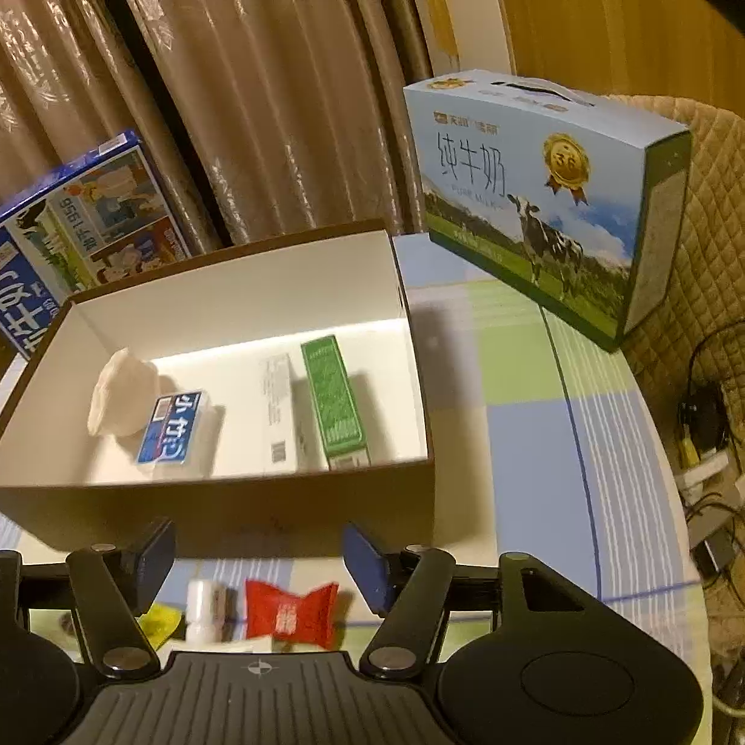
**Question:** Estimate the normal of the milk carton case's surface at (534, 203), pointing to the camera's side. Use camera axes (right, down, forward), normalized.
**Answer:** [-0.81, 0.49, -0.32]

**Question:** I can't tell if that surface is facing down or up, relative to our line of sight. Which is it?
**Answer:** Down.

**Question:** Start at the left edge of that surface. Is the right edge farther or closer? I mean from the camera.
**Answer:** Closer.

